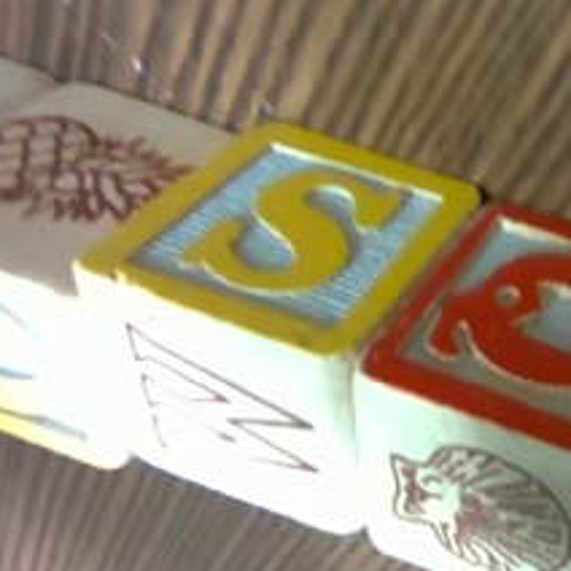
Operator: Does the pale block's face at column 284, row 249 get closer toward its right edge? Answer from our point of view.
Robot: yes
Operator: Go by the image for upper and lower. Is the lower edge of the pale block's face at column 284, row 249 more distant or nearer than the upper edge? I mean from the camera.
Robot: nearer
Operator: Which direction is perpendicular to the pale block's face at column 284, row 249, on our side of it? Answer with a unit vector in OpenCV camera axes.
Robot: [-0.15, -0.66, -0.74]
